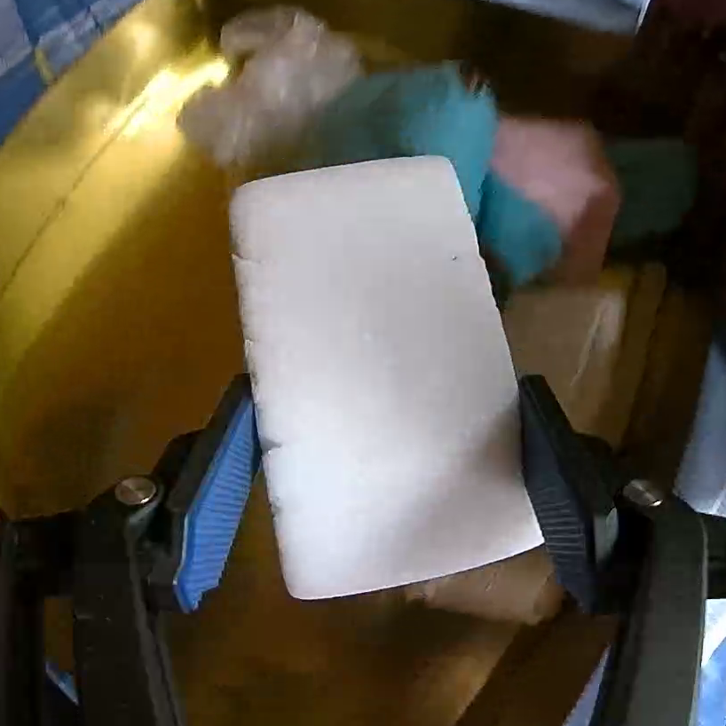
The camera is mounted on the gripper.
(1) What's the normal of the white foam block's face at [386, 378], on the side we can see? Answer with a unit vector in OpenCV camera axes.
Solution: x=0.00, y=-0.17, z=-0.99
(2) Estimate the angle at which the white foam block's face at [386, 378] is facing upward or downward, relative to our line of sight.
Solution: 8° upward
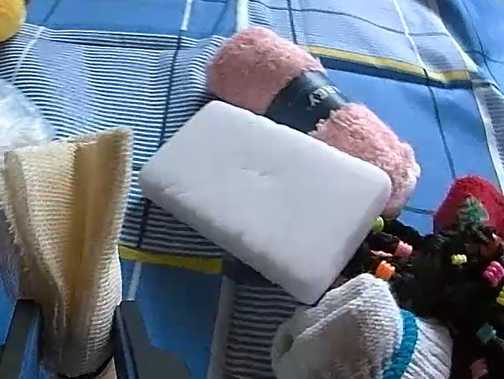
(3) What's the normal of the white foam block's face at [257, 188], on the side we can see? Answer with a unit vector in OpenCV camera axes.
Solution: x=-0.23, y=-0.55, z=-0.80
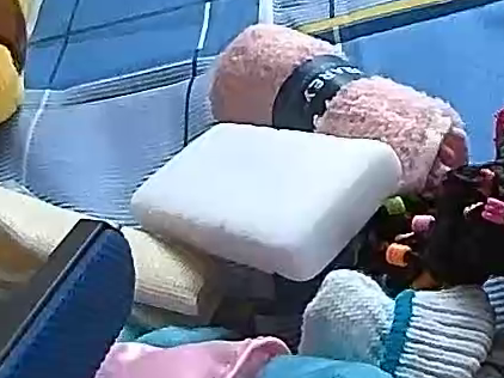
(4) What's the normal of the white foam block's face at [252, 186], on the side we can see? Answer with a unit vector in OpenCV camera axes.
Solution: x=-0.45, y=-0.67, z=-0.59
